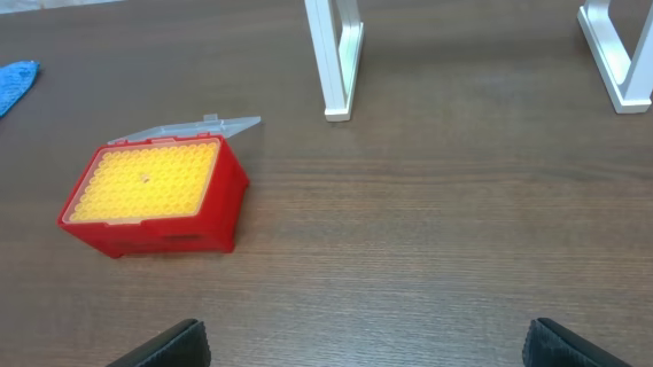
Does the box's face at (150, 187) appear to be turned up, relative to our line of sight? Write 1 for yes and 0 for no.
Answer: 1
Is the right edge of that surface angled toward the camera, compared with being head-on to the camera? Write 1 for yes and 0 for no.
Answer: 1
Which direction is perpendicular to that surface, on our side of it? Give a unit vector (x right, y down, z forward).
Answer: [-0.21, -0.62, -0.76]
